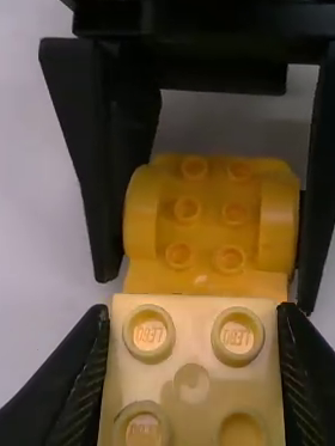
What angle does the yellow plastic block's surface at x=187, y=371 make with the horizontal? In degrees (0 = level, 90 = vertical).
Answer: 4°
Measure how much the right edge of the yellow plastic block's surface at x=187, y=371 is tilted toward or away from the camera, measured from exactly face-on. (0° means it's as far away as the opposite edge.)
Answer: toward by 3°
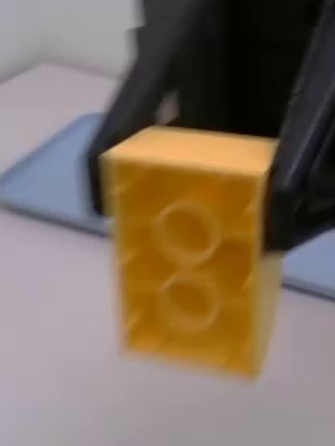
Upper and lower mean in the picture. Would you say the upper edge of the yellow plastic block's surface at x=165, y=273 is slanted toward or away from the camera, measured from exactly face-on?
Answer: toward
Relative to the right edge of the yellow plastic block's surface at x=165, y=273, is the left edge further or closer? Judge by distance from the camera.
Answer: further
